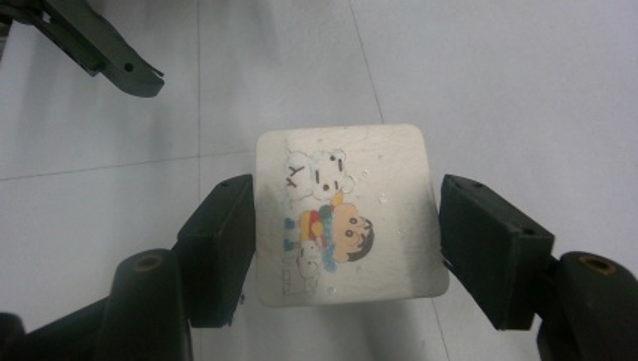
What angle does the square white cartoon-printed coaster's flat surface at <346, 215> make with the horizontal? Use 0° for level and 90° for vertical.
5 deg

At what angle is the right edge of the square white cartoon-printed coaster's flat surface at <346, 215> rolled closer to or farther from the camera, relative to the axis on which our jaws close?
1 deg closer to the camera

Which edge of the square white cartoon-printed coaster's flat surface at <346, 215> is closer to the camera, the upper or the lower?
the lower edge

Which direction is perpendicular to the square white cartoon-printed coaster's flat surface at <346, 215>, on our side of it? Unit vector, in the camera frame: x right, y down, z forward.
[0.00, -0.32, -0.95]

